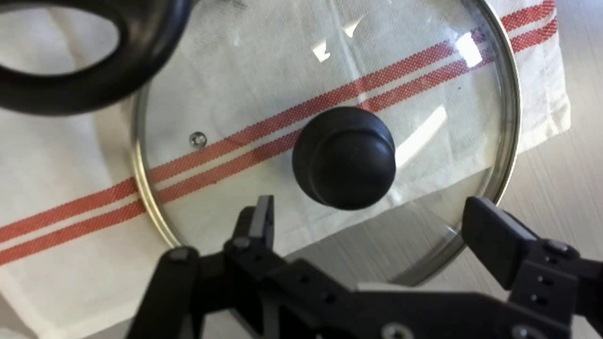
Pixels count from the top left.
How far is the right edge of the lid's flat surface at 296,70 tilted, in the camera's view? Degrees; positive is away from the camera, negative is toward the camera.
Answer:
5
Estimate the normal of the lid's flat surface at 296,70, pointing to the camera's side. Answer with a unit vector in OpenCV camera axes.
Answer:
[0.11, 0.28, -0.95]
